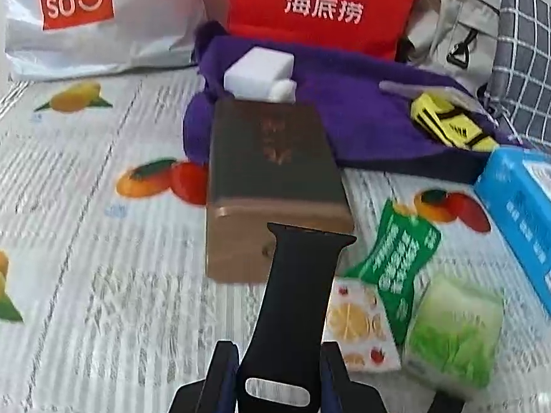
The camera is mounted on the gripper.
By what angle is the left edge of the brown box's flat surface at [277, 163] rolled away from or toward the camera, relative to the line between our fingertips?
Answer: toward the camera by 7°
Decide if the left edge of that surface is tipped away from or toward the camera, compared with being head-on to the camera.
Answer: toward the camera
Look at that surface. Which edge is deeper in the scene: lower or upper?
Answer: the upper edge
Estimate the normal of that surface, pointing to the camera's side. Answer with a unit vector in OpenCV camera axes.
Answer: x=0.14, y=-0.71, z=-0.69
